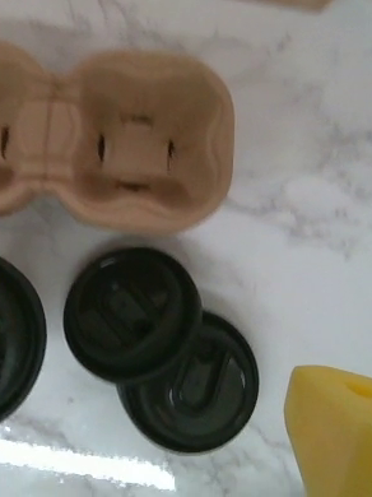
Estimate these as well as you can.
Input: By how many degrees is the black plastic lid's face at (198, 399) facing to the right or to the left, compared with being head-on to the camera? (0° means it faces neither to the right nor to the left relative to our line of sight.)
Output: 17° right.
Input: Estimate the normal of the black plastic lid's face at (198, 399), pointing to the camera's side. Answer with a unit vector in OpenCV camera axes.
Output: [0.27, 0.03, -0.96]
